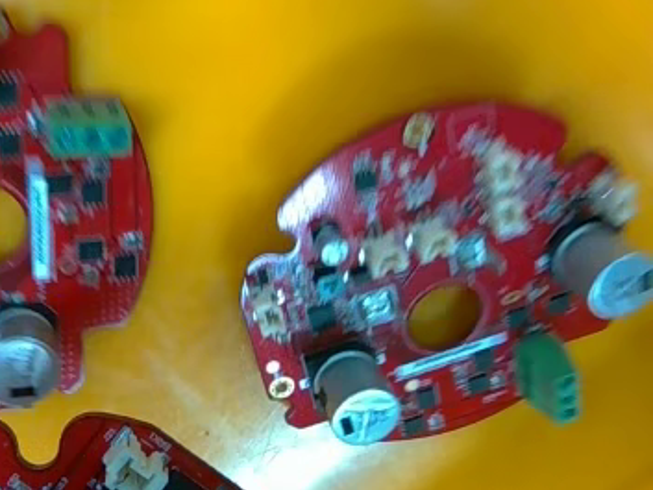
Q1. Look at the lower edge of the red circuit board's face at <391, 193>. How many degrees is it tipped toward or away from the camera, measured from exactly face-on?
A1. 27 degrees away

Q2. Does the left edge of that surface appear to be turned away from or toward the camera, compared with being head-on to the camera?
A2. Toward

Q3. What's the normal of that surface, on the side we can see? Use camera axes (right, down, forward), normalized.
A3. x=0.29, y=0.49, z=-0.82

